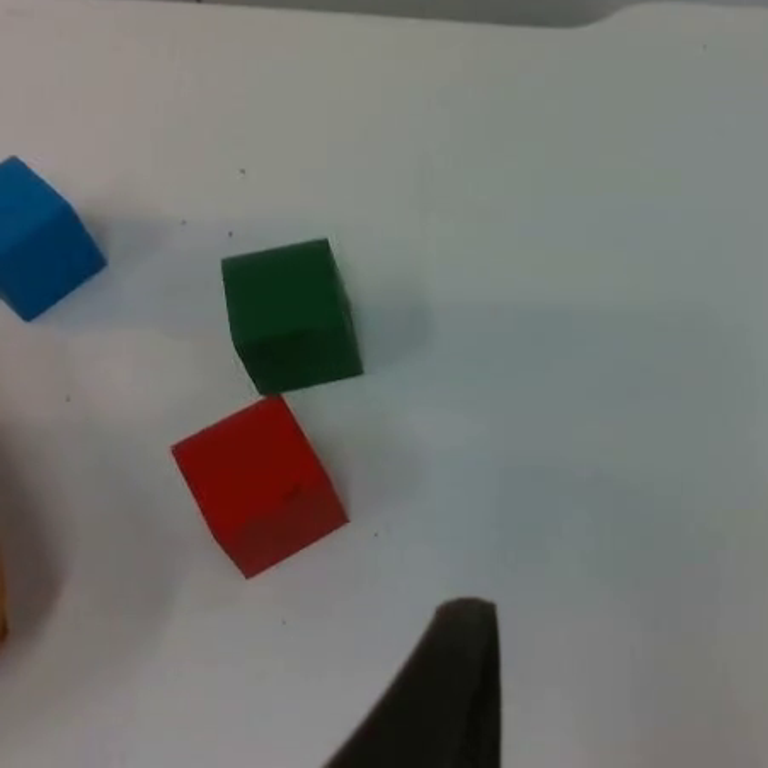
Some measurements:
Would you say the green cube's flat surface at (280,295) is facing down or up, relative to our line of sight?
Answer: up
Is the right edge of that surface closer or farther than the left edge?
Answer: closer
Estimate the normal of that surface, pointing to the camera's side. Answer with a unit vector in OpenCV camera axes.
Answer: (-0.15, -0.51, -0.85)
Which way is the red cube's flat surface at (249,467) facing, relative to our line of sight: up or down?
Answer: up
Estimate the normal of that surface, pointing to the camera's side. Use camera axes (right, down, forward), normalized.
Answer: (-0.15, -0.50, -0.85)
